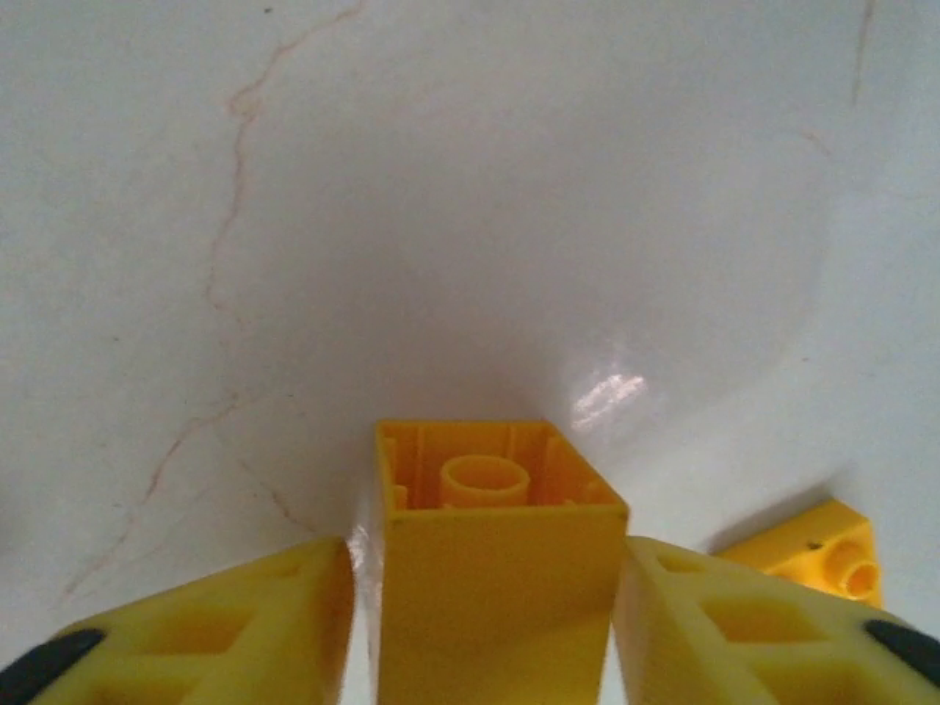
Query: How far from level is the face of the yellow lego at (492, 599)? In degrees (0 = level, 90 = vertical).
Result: 2 degrees.
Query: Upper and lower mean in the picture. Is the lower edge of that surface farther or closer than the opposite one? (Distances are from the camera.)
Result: Farther.
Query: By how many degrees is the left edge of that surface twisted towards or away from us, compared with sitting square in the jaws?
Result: 11 degrees towards.
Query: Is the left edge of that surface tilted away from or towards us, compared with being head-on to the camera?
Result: Towards.
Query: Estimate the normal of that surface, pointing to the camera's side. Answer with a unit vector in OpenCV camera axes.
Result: x=0.18, y=0.23, z=-0.96
